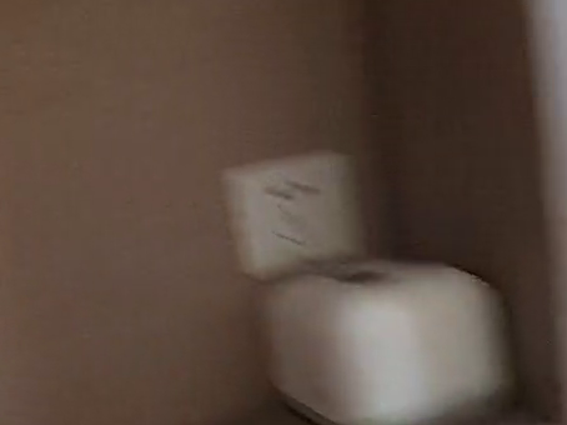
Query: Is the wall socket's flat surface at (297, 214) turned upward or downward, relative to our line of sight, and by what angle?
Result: up by 2°
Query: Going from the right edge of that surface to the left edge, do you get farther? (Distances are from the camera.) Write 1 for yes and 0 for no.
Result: 0
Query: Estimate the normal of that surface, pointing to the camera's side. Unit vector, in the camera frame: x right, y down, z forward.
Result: (0.25, -0.04, -0.97)
